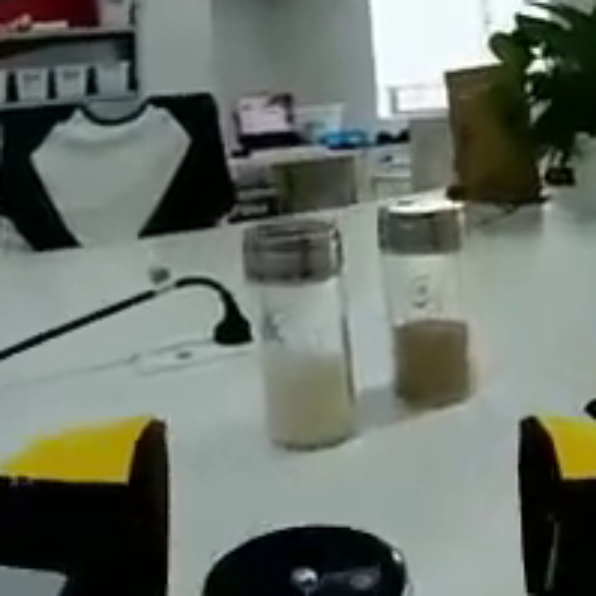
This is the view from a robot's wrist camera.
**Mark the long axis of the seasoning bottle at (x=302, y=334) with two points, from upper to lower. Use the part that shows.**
(x=293, y=219) and (x=312, y=447)

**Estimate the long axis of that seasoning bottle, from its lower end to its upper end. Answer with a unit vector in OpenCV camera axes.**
[-0.07, -0.95, -0.31]

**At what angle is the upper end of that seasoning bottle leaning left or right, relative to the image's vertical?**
5 degrees left

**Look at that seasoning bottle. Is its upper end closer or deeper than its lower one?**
Closer

